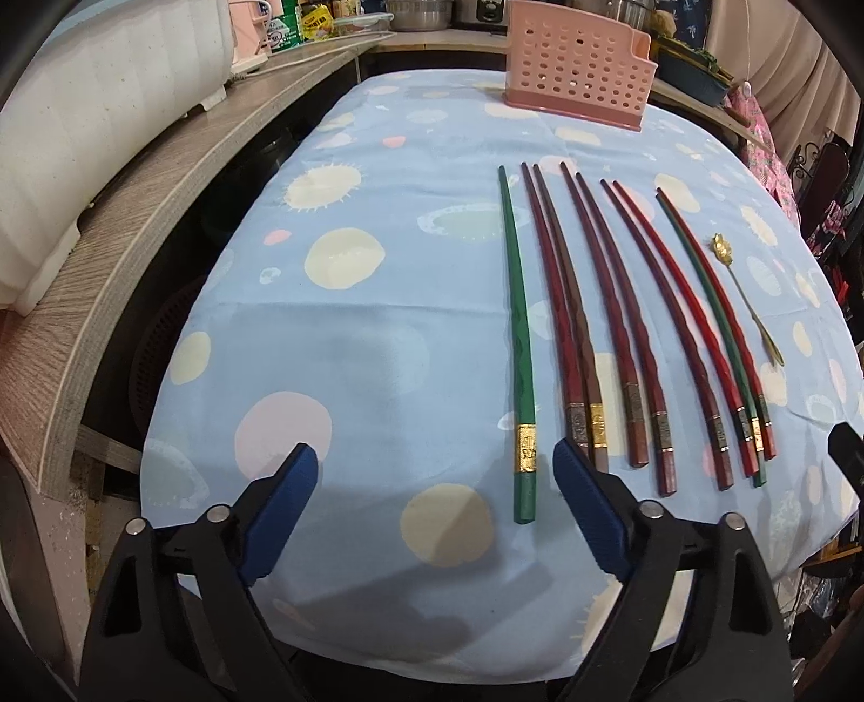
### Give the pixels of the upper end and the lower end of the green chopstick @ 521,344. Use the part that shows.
500,166 and 523,524

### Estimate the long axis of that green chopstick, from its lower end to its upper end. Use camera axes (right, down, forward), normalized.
x=0.08, y=-0.87, z=0.48

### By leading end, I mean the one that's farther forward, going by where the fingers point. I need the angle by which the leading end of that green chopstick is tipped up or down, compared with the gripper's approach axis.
up by 46 deg

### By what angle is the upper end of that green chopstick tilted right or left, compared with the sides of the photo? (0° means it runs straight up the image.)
left by 4 deg

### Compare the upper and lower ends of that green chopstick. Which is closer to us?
lower

